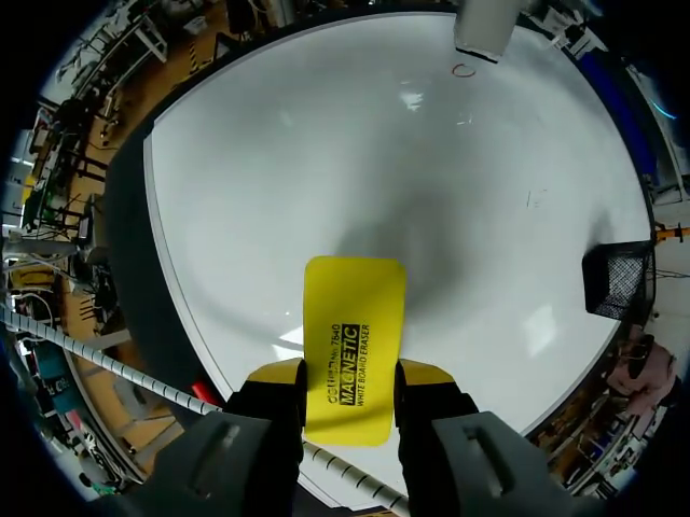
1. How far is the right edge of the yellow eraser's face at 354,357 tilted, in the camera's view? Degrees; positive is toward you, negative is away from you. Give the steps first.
Normal (right, down, forward): [-0.06, -0.08, -0.99]
Result: 1
